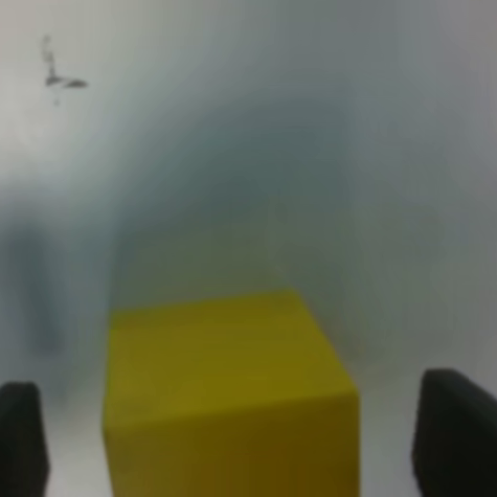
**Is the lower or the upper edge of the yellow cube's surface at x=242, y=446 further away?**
The lower edge.

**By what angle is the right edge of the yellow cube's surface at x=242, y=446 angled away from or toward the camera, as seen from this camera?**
13 degrees away from the camera.

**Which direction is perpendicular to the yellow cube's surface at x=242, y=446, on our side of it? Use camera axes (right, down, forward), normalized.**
(0.20, 0.28, -0.94)

